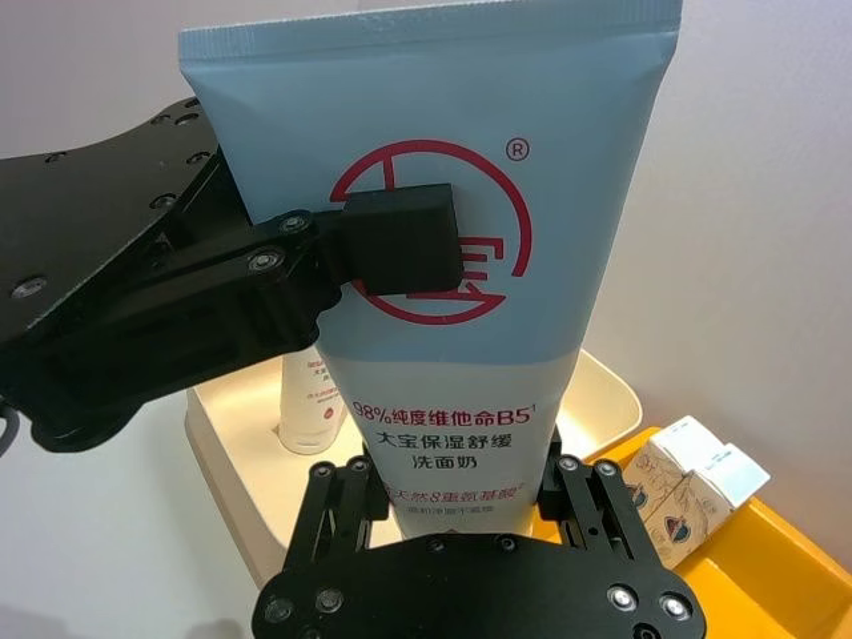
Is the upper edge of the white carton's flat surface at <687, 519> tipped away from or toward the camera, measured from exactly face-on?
Toward.
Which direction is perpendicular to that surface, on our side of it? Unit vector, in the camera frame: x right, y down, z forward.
x=-0.77, y=0.17, z=-0.61
